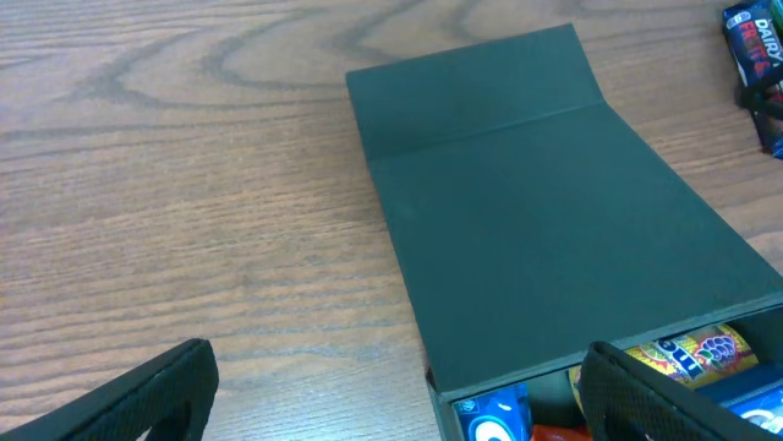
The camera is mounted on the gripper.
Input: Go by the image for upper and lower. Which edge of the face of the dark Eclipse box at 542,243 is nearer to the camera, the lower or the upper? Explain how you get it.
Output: Normal (right, down, forward): [-0.09, -0.64, -0.76]
Result: lower
